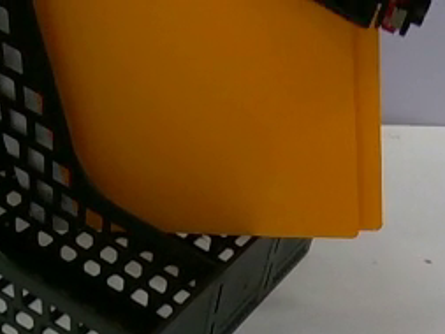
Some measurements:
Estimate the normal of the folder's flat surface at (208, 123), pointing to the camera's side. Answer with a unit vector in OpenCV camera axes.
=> x=-0.30, y=0.34, z=-0.89
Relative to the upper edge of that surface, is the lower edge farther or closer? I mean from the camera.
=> farther
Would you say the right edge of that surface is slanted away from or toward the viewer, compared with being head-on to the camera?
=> toward the viewer
